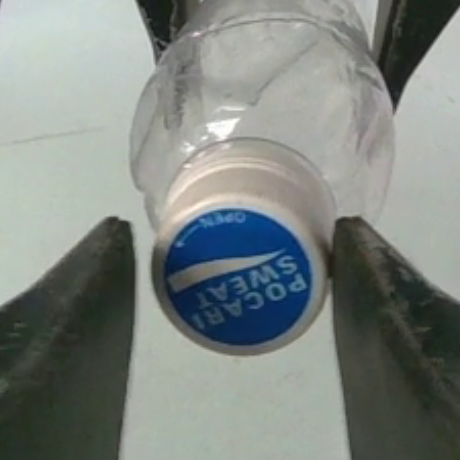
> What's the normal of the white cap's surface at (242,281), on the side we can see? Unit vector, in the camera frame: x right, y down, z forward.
(-0.08, 0.38, -0.92)
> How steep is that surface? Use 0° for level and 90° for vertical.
47 degrees
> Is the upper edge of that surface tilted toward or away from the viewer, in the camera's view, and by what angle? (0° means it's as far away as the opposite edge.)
toward the viewer by 26 degrees
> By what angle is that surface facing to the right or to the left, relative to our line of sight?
to the left by 4 degrees
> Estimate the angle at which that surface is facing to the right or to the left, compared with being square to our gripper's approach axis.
to the left by 5 degrees
